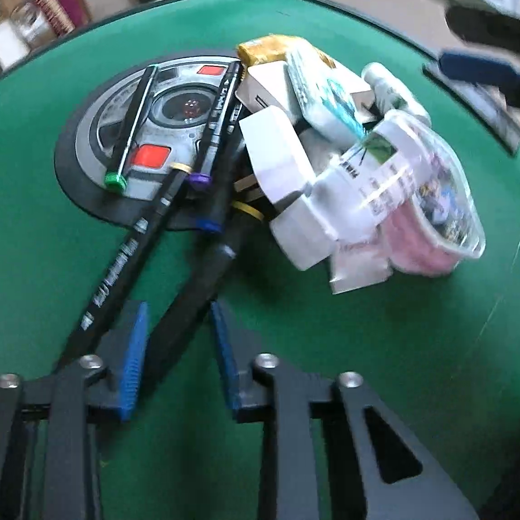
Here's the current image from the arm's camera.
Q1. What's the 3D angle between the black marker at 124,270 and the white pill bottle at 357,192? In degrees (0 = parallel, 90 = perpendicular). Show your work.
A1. Ends: upper 188,166; lower 64,375
Axis, lower to upper (right, down, forward): (0.34, -0.85, 0.41)
Other ends: right 423,126; left 284,253
Other axis, left to right: (0.75, -0.58, -0.31)
Result: 52 deg.

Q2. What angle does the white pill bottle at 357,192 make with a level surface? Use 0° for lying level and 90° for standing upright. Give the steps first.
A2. Ends: left 284,253; right 423,126
Axis, right to left (right, down, forward): (-0.75, 0.58, 0.31)
Up: (0.07, -0.41, -0.91)
Result: 35 deg.

